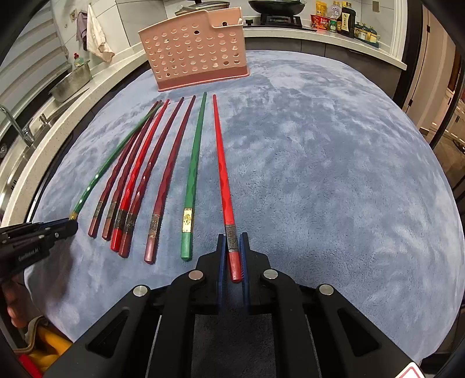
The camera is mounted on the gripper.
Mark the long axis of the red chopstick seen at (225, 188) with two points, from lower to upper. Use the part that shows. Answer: (237, 282) and (213, 94)
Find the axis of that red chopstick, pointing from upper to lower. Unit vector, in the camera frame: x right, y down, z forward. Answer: [0.13, 0.81, -0.58]
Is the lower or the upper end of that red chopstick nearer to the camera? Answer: The lower end.
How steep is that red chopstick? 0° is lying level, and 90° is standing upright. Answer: 1 degree.
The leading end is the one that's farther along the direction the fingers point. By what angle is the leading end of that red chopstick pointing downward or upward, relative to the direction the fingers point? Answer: Upward by 42 degrees.
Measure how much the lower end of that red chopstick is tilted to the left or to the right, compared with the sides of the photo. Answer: To the right by 7 degrees.
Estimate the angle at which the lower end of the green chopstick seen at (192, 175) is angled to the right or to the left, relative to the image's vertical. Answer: To the left by 7 degrees.
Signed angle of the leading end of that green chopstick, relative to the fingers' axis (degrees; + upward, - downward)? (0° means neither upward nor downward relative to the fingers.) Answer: 43
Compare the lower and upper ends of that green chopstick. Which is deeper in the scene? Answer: The upper end.
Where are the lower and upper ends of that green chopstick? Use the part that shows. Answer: (185, 260) and (205, 92)
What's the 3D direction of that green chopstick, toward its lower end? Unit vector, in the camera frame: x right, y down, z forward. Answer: [0.04, 0.82, -0.57]
